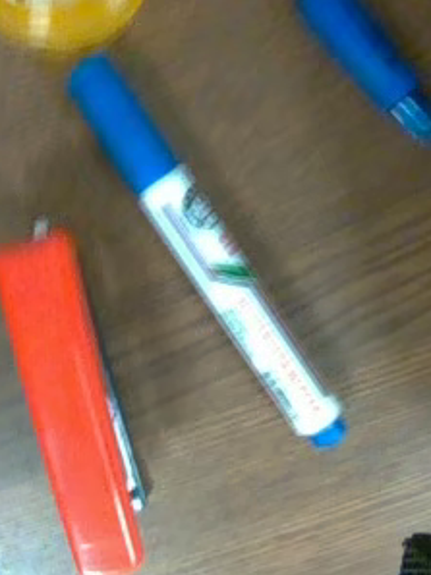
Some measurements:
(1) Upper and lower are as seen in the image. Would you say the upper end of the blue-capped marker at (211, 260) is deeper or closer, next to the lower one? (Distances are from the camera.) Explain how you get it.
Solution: Ends: upper (80, 63); lower (334, 446)
Axis, lower to upper (right, down, forward): [-0.55, -0.82, -0.17]
Result: Closer
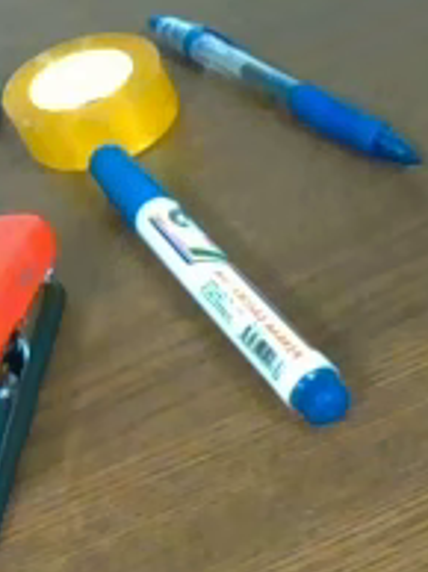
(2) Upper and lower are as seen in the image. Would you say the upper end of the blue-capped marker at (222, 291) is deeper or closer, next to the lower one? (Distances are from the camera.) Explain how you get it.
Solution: Ends: upper (97, 149); lower (337, 420)
Axis, lower to upper (right, down, forward): [-0.45, -0.52, 0.73]
Result: Deeper
